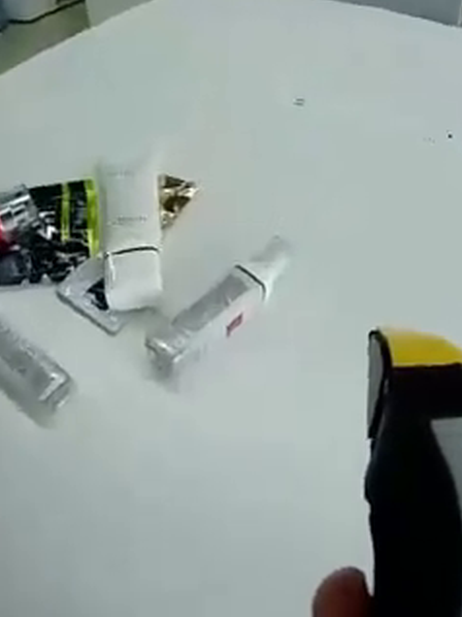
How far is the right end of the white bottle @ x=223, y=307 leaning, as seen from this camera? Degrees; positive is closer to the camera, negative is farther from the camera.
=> -27
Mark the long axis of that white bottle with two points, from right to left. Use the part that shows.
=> x=291, y=246 and x=153, y=364
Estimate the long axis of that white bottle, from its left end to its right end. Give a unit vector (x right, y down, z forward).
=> [0.67, -0.60, 0.44]
